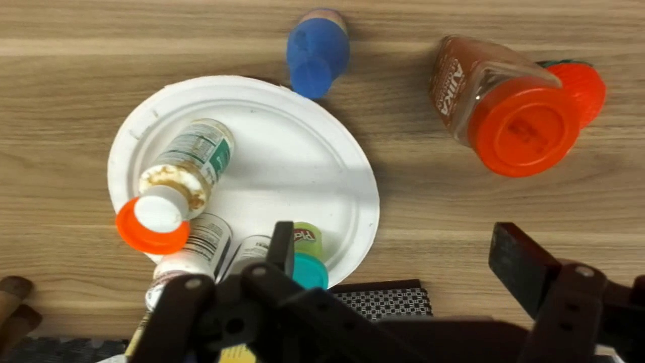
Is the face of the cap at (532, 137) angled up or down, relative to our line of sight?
down
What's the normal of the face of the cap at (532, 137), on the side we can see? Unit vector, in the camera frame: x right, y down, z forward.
x=-0.08, y=0.50, z=-0.87
